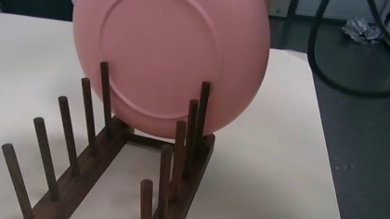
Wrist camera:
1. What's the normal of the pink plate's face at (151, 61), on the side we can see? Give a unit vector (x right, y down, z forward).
[-0.20, 0.38, -0.90]
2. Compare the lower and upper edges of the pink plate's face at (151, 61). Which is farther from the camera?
The lower edge.
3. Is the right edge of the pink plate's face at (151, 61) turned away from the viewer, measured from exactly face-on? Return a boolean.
False
